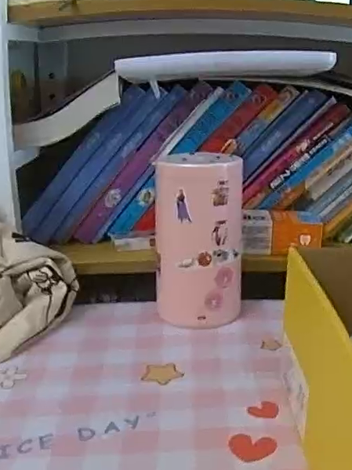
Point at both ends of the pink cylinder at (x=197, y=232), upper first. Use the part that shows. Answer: (x=201, y=137) and (x=194, y=328)
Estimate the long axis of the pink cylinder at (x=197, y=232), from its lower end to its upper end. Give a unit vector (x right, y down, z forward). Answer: x=0.01, y=-0.97, z=-0.25
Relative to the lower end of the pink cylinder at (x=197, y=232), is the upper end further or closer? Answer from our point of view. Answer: Closer.
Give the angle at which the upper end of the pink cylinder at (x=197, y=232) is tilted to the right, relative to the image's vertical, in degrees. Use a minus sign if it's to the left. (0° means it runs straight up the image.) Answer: 2
